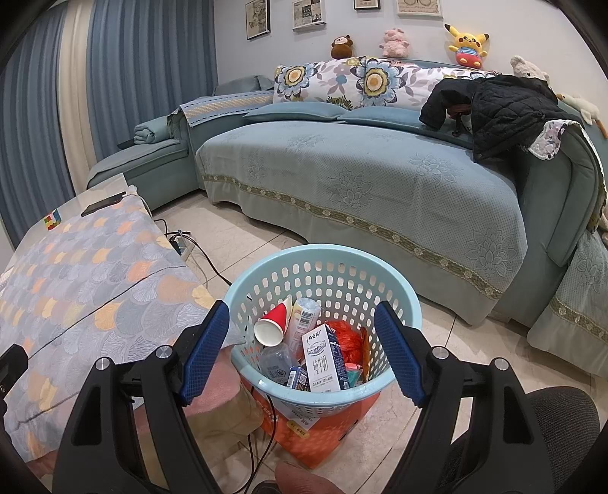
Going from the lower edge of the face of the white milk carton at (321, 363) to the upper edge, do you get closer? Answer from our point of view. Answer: no
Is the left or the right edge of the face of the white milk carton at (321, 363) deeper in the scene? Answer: the left edge
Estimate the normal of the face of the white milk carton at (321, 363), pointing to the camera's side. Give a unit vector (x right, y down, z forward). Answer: (-0.55, -0.63, -0.55)
